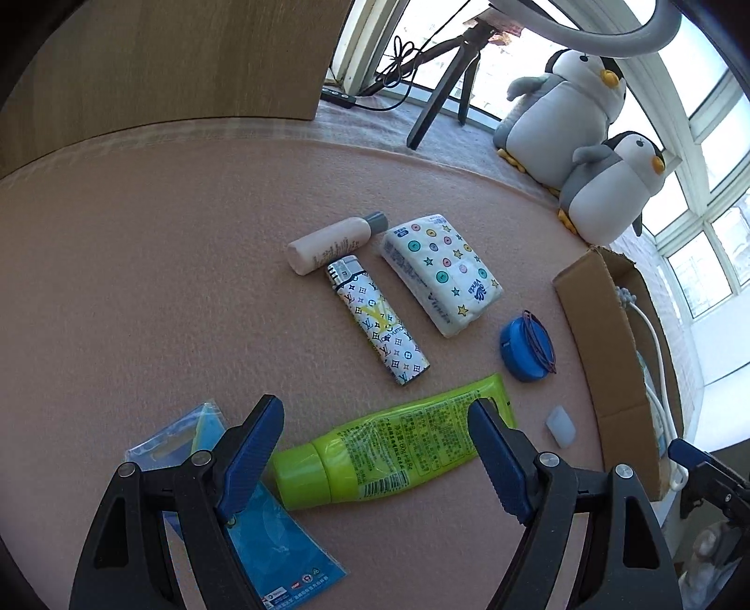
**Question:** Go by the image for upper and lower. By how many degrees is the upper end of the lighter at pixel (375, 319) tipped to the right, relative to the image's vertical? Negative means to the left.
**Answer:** -34

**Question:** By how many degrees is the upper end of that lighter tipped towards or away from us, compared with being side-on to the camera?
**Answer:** away from us by 12°

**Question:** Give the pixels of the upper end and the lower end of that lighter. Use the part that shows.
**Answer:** (336, 259) and (415, 378)

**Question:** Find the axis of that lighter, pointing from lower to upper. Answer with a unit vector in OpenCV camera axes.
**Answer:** [-0.54, -0.81, 0.23]

